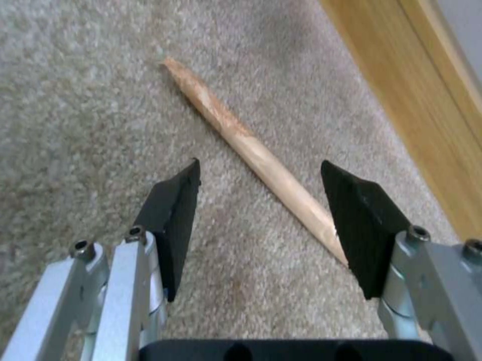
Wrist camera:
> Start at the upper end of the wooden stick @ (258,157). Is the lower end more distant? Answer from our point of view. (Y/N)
Y
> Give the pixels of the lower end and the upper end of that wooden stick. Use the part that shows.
(351,258) and (165,58)
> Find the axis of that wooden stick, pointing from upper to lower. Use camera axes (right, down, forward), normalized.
(0.76, 0.58, 0.29)
